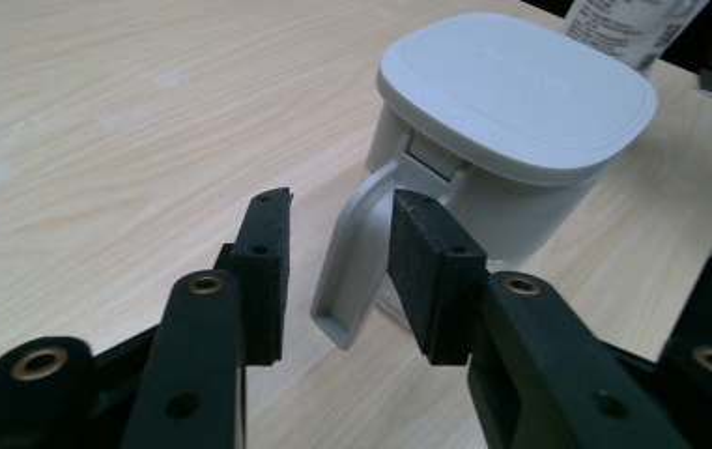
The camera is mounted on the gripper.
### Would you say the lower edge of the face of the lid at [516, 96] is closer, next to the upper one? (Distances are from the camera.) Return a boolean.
true

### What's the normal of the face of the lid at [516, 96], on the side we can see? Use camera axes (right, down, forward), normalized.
[0.18, -0.63, -0.76]

